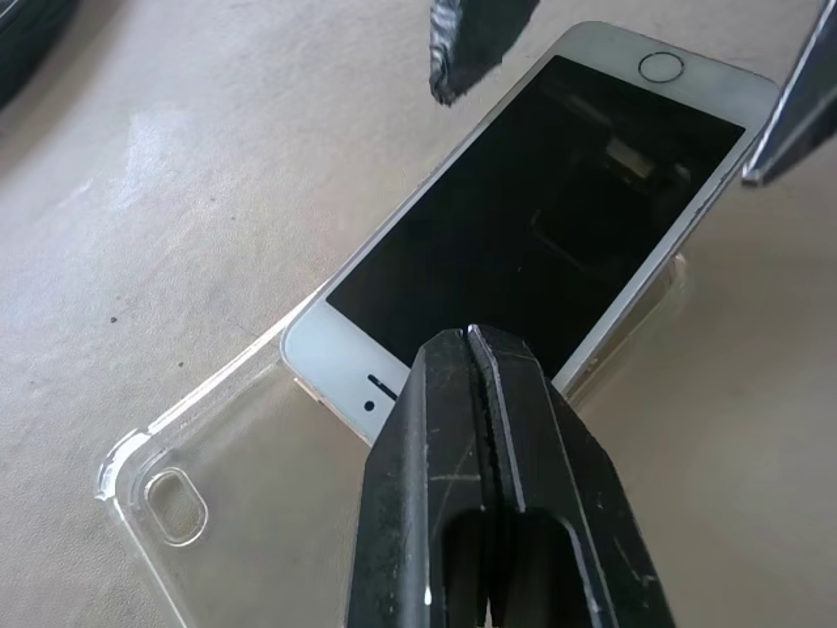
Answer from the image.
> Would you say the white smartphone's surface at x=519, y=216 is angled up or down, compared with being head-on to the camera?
Up.
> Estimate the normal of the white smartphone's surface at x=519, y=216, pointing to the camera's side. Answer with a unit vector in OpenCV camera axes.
x=-0.20, y=-0.41, z=-0.89
